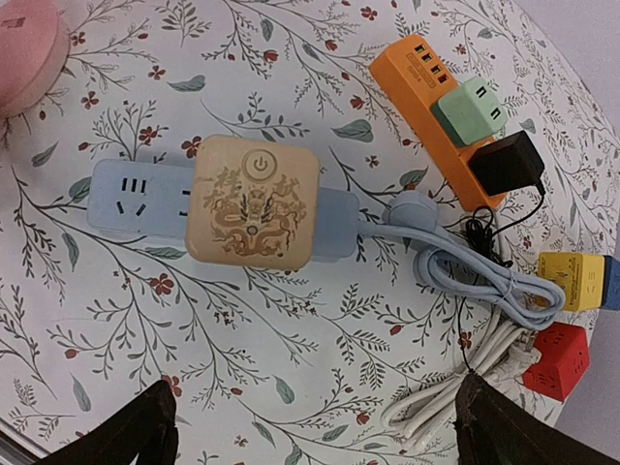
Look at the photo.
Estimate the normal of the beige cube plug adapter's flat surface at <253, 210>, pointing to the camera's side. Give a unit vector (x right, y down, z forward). x=0.27, y=-0.01, z=-0.96
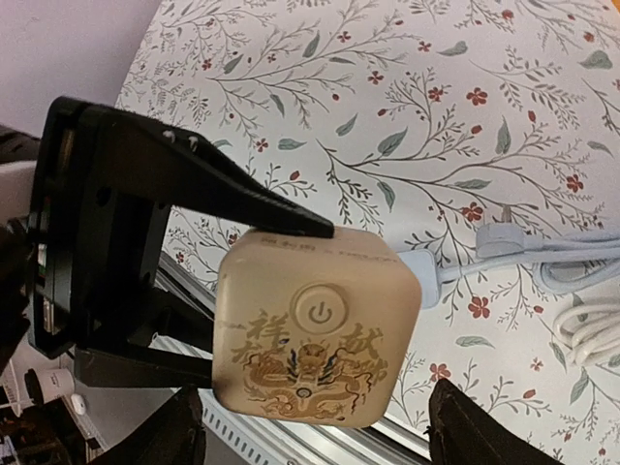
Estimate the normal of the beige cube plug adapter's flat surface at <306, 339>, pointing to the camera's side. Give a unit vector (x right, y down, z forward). x=-0.01, y=0.19, z=-0.98
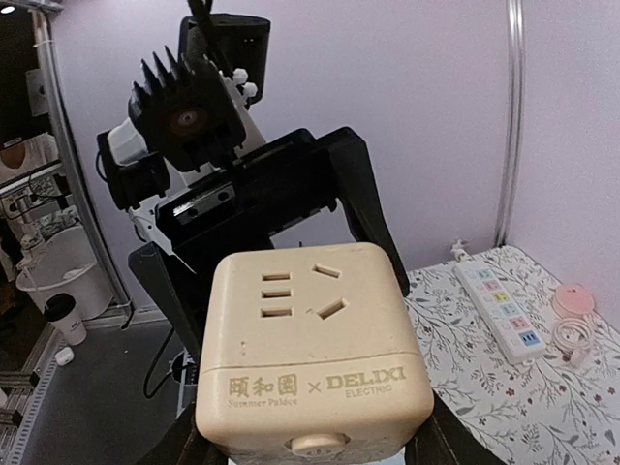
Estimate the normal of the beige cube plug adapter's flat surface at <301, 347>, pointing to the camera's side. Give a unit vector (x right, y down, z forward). x=-0.04, y=-0.77, z=-0.64
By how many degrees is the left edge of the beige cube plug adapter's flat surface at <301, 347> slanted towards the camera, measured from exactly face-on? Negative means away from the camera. -4
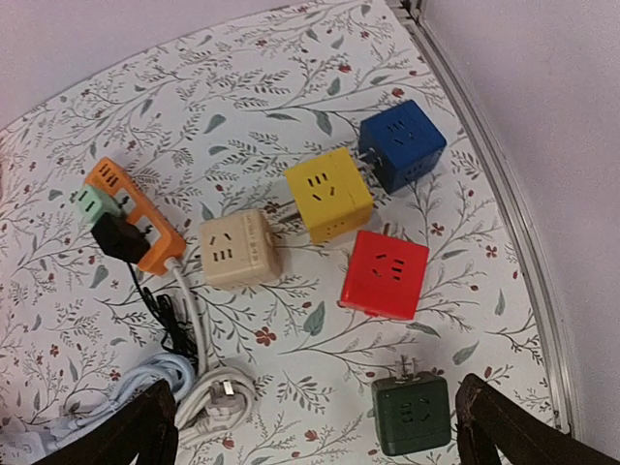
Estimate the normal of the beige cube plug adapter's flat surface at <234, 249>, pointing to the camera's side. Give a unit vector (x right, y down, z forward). x=-0.10, y=-0.27, z=-0.96
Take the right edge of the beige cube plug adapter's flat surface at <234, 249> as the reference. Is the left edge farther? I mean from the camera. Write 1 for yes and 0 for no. 1
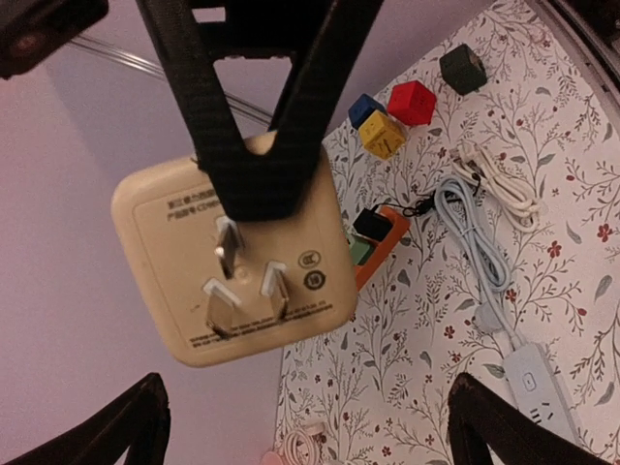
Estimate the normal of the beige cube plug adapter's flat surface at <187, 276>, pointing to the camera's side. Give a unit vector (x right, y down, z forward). x=0.17, y=0.25, z=-0.95
